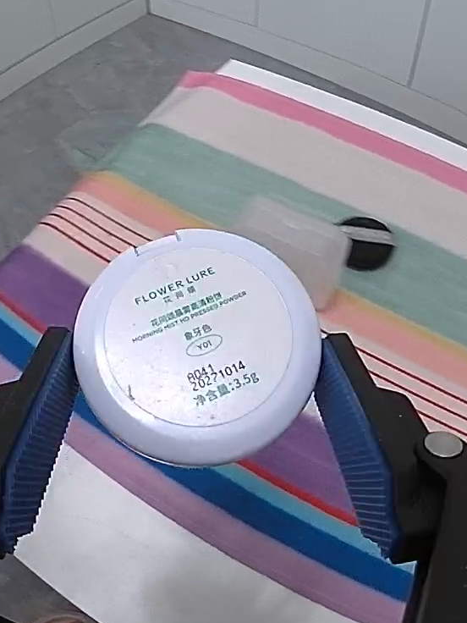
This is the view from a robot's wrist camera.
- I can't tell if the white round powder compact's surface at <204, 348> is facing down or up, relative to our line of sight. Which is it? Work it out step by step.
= Normal (right, down, forward): (0.07, -0.35, -0.93)
Result: Up.
